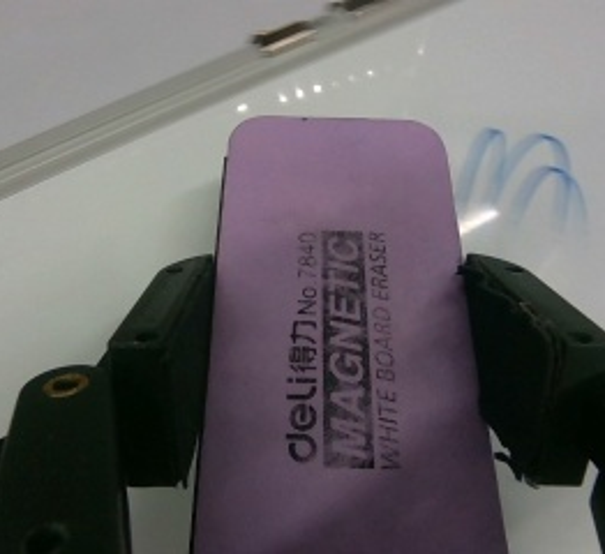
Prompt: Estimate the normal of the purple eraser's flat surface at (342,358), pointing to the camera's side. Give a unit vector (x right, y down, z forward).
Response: [0.05, -0.42, -0.90]

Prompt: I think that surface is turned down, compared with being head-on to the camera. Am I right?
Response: No

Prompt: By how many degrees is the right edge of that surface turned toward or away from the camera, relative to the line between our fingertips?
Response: Away by 2°

